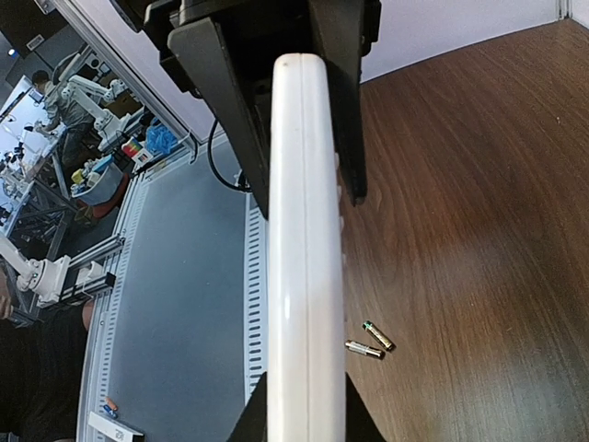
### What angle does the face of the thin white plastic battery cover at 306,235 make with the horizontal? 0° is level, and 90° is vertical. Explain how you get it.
Normal (right, down, forward): [0.00, -0.35, -0.94]
Up: [-0.45, -0.52, -0.73]
Result: 30°

